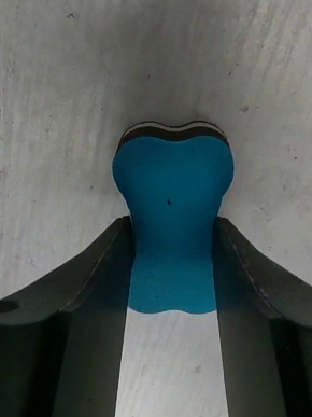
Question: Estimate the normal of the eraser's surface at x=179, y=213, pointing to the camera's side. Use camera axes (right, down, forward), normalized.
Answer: x=0.09, y=0.48, z=-0.87

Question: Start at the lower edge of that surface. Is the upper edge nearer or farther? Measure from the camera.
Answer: Nearer

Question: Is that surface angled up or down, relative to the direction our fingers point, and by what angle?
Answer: 25 deg up

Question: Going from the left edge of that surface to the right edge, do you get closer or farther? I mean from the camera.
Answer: Farther

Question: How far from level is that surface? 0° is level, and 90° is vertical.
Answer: 7 deg

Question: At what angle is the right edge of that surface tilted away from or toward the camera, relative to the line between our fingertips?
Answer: 7 deg away

